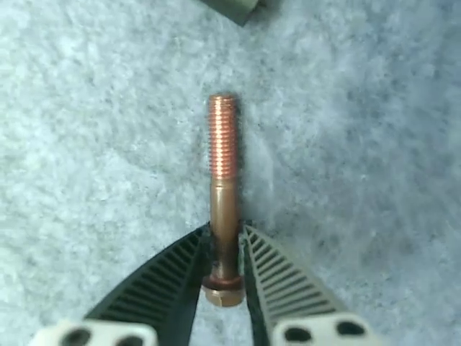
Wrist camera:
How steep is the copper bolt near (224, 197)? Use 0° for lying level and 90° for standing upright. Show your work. Ends: upper (224, 94); lower (225, 306)
Axis, lower to upper (right, down, forward): (0.00, -0.98, -0.22)
Up: (0.05, 0.41, -0.91)
Result: 11°
